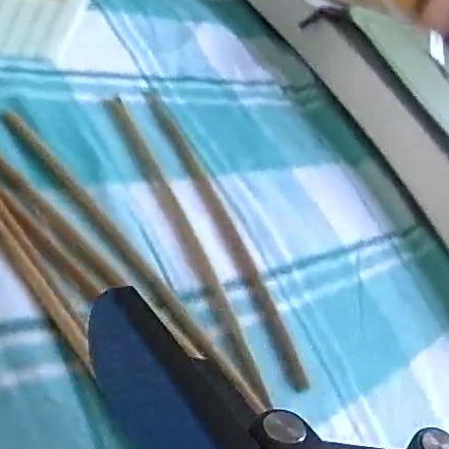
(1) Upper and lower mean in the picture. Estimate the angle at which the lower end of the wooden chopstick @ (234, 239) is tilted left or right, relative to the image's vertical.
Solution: Right by 27°.
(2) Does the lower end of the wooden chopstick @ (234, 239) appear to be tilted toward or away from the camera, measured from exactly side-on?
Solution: Toward the camera.
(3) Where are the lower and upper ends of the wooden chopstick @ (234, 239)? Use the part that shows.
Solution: (305, 391) and (149, 92)
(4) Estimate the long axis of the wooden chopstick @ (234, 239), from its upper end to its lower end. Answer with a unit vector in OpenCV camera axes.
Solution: [0.46, 0.78, -0.42]
